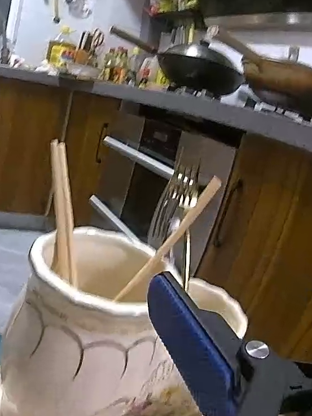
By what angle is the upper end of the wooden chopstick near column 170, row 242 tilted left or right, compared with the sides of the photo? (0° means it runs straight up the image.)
40 deg right

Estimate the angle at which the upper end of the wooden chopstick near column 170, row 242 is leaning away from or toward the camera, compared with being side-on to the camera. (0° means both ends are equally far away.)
6 deg toward

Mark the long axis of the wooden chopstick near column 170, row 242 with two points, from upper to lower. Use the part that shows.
column 219, row 178 and column 116, row 303

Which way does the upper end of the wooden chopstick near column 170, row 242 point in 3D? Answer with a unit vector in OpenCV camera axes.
x=0.63, y=-0.77, z=-0.05

